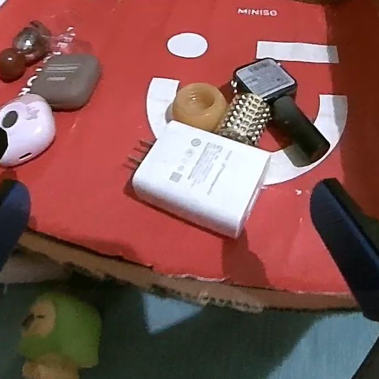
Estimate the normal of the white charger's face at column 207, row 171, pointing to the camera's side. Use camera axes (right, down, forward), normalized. (-0.11, -0.45, -0.89)
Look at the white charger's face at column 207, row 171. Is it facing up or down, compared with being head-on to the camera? up
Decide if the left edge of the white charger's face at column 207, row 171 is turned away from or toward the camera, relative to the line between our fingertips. away from the camera
